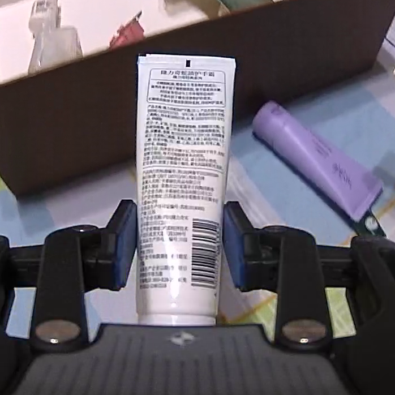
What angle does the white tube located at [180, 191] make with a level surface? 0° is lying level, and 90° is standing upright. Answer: 13°
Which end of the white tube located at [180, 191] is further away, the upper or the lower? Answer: the upper end
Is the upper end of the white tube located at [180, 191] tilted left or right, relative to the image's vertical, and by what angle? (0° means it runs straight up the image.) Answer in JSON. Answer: {"direction": "right", "degrees": 3}
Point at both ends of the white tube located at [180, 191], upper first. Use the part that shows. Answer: [187, 55] and [174, 326]
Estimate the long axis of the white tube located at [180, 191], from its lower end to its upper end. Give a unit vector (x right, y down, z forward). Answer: (0.04, -0.98, 0.19)
